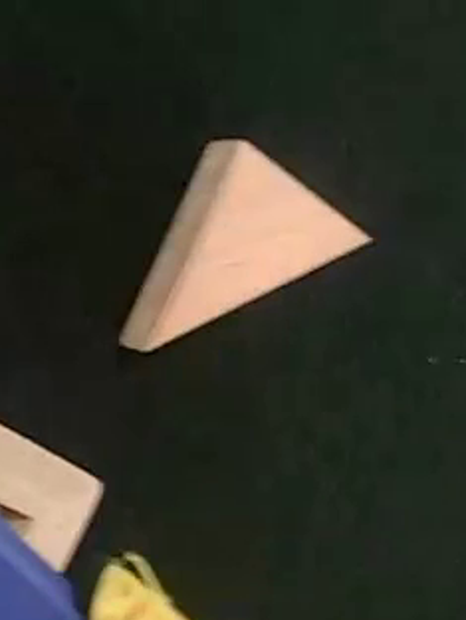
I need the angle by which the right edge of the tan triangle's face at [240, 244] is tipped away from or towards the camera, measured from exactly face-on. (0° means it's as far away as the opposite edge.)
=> 41° away
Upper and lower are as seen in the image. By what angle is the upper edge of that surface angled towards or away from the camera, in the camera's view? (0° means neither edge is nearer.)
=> 7° towards
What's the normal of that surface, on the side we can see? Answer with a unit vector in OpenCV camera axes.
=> (0.65, 0.15, -0.75)
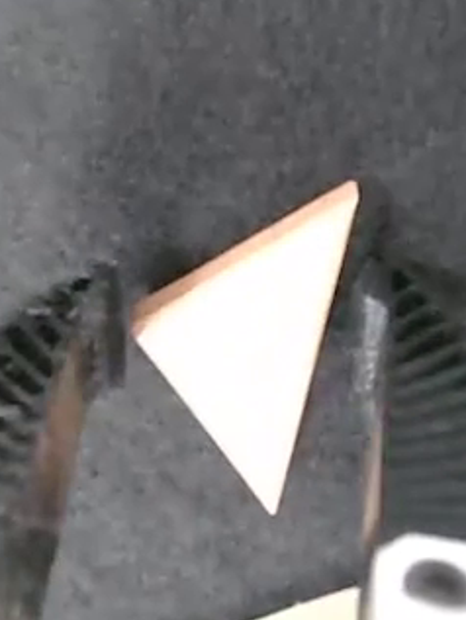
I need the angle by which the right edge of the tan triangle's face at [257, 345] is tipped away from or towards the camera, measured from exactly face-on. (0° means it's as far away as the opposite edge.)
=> 3° towards
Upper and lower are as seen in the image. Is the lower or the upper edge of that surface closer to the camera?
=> Upper
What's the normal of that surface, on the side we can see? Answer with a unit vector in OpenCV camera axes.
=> (-0.08, 0.48, -0.87)
